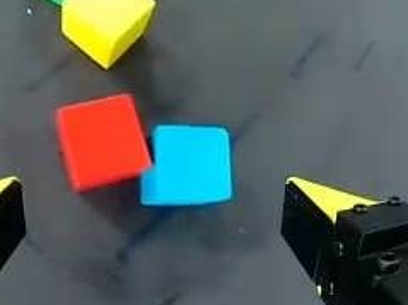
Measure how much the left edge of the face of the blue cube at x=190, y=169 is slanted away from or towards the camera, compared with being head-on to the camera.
15 degrees towards the camera
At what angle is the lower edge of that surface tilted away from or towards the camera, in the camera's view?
6 degrees towards the camera
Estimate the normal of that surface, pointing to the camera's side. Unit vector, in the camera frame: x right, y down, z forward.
x=0.29, y=-0.14, z=-0.95
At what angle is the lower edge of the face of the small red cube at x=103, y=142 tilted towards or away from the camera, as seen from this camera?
9 degrees towards the camera
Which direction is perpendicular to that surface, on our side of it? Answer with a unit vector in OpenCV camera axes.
x=0.31, y=-0.13, z=-0.94
